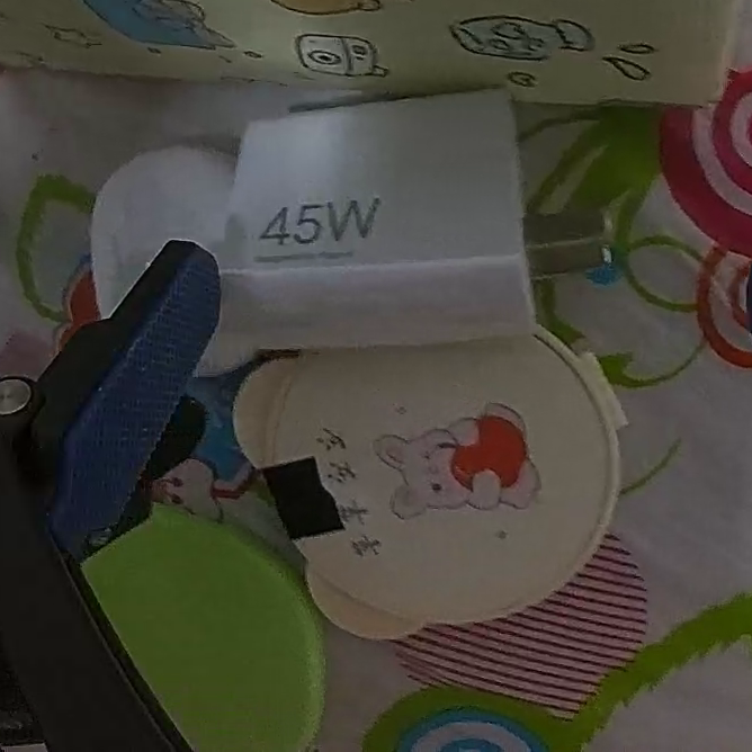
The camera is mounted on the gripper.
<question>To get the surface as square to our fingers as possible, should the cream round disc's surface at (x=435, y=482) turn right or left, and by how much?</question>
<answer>turn it right by 8 degrees</answer>
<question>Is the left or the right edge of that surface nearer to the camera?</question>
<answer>right</answer>
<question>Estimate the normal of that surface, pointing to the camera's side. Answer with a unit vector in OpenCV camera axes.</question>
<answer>[-0.25, 0.06, -0.97]</answer>
